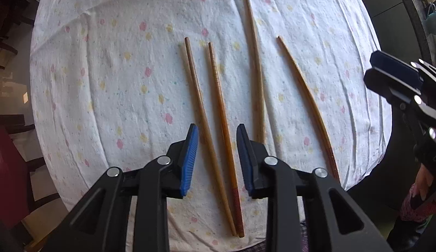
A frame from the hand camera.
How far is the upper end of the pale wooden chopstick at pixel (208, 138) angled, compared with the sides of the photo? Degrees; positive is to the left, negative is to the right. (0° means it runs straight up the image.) 14
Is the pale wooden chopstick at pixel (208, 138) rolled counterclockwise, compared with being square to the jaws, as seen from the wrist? yes
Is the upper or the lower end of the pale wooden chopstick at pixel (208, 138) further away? lower
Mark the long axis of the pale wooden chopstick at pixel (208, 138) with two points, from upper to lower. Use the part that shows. (186, 37) and (235, 236)
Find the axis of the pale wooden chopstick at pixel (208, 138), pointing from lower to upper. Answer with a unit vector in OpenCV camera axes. (-0.22, -0.96, -0.17)
